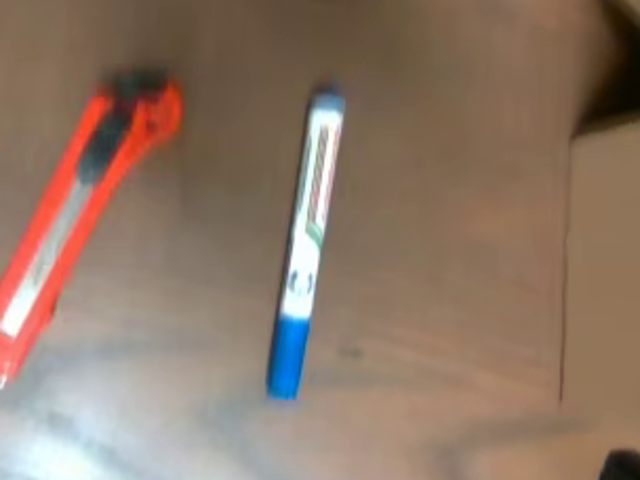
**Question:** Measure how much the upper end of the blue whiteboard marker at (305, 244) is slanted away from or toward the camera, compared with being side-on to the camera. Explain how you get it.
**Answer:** Ends: upper (329, 89); lower (281, 399)
Axis, lower to upper (right, down, forward): (0.15, -0.99, 0.04)
Result: Away by 2°.

